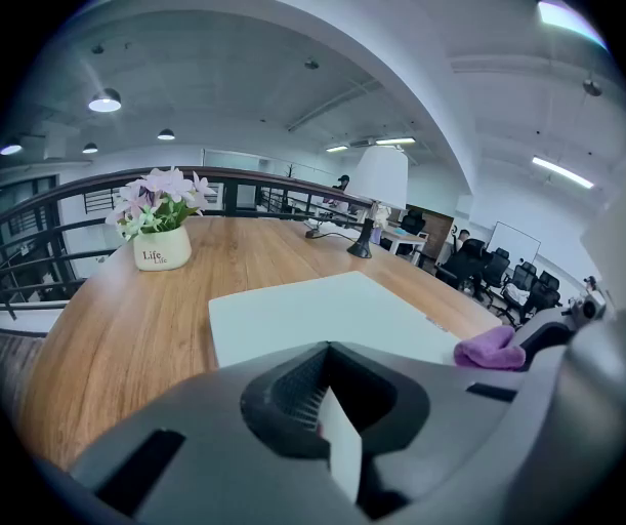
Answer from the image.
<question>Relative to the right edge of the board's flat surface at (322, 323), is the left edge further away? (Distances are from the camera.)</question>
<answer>no</answer>
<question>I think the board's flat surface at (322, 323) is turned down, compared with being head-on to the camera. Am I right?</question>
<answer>no</answer>
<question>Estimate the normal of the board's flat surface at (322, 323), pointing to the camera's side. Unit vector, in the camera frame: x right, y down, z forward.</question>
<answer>[0.17, -0.89, -0.42]</answer>
